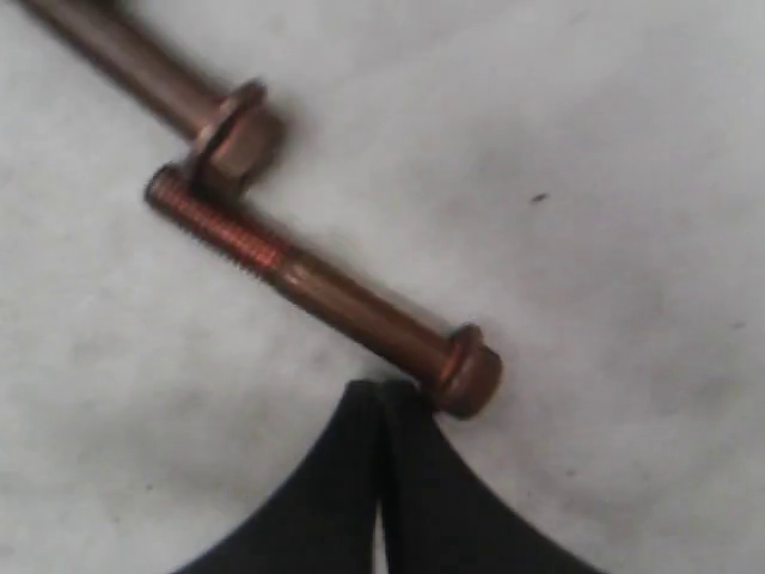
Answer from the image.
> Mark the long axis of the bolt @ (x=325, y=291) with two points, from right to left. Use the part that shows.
(x=492, y=395) and (x=150, y=182)
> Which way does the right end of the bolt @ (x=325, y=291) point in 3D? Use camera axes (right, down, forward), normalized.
[0.83, 0.53, 0.19]
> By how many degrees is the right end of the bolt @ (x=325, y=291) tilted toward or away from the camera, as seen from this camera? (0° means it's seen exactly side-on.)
Away by 7°
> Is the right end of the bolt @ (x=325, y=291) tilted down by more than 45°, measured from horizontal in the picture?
No
